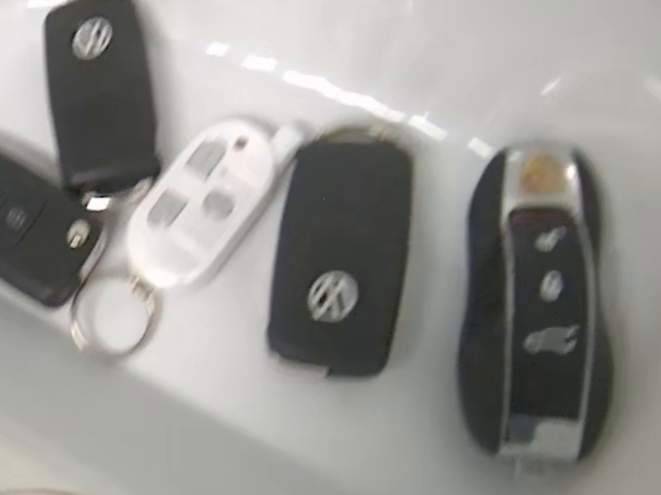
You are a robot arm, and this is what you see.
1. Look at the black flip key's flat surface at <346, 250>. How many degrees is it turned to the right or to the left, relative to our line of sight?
8° to the right
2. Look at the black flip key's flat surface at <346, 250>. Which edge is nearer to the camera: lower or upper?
the lower edge
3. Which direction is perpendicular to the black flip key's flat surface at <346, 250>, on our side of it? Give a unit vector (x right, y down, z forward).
(0.11, -0.35, -0.93)
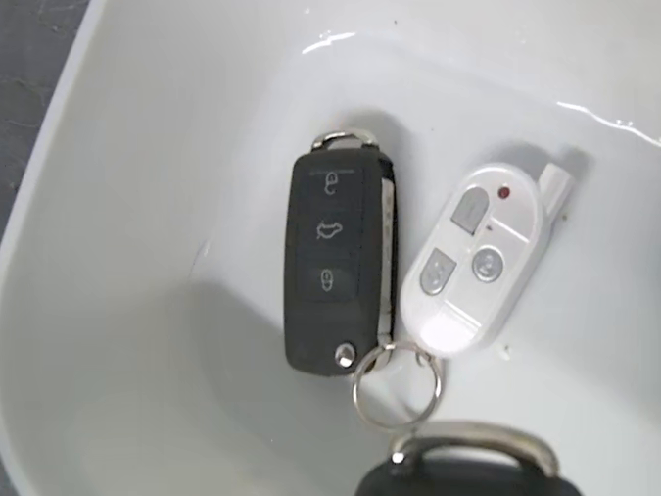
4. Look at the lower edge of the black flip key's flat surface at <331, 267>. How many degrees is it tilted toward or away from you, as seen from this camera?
5° toward me
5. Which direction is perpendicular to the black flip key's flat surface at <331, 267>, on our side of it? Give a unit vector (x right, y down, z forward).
(-0.55, -0.10, -0.83)
